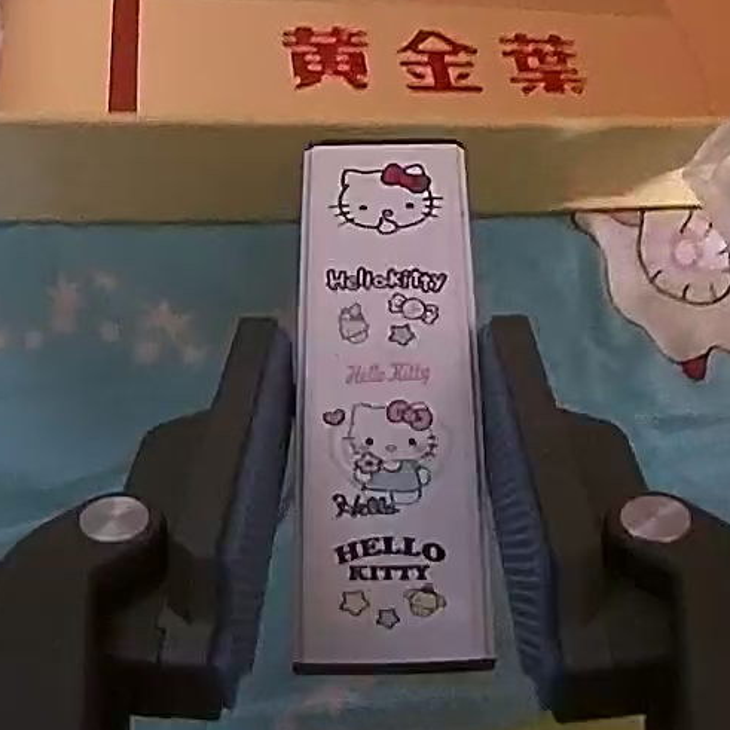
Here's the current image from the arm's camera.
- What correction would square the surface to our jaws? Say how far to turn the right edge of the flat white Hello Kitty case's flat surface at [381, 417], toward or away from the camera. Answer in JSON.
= {"turn": "toward", "degrees": 3}
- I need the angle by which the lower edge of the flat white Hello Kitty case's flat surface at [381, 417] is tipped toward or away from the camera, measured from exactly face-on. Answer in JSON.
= {"direction": "toward", "degrees": 16}
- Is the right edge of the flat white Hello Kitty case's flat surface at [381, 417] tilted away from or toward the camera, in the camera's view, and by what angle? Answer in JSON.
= {"direction": "away", "degrees": 3}
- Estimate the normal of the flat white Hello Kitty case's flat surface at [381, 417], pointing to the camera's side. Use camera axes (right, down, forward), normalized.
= (0.04, -0.32, -0.95)
